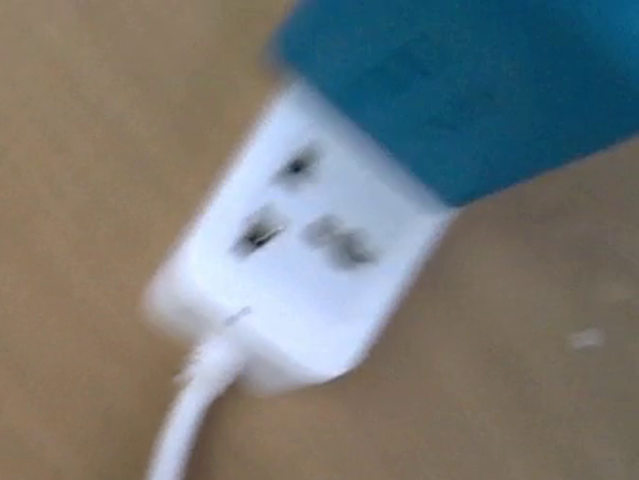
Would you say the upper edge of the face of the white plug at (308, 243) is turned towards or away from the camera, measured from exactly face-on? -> Away from the camera
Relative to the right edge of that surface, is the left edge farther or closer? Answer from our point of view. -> Closer
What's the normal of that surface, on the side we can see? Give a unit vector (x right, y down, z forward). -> [0.41, -0.25, -0.88]
